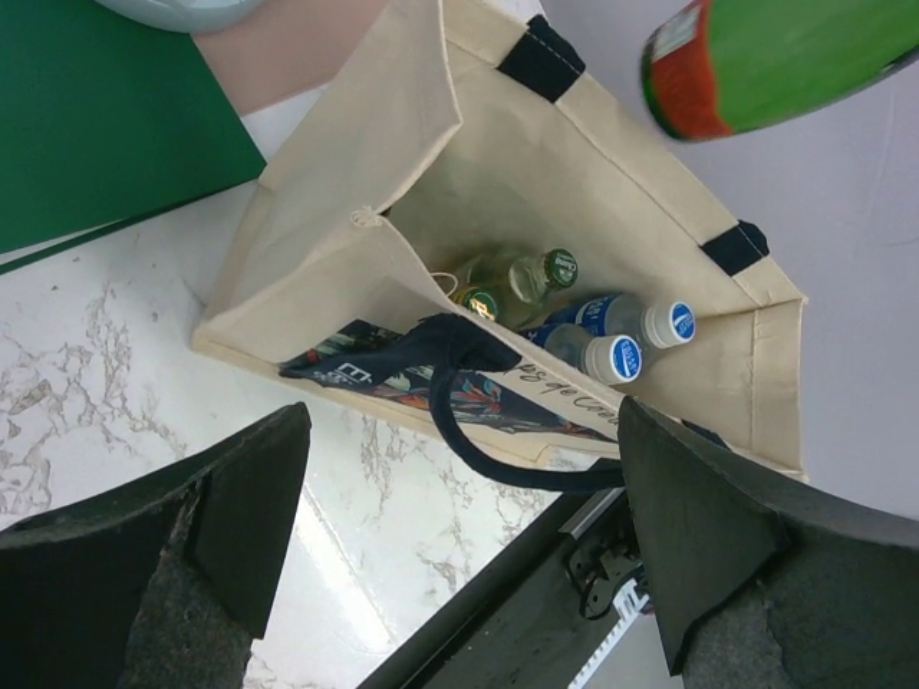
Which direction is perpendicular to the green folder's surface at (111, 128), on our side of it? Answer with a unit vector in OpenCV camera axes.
[0.69, -0.21, -0.69]

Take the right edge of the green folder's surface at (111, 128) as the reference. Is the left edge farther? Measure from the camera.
No

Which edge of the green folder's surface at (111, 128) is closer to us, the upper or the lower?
Lower

